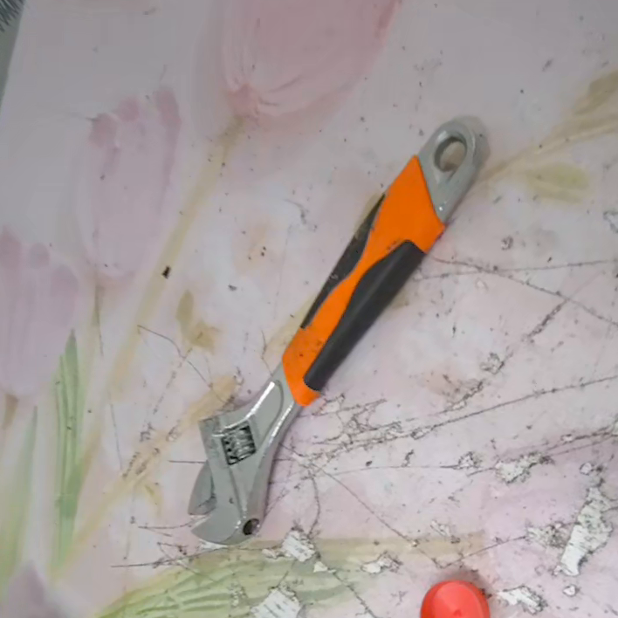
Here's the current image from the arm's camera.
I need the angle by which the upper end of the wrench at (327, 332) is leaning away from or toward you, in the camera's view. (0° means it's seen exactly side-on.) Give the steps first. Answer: Ends: upper (476, 120); lower (189, 530)
Axis, lower to upper (right, down, forward): [0.58, -0.77, -0.26]
Result: 18 degrees toward
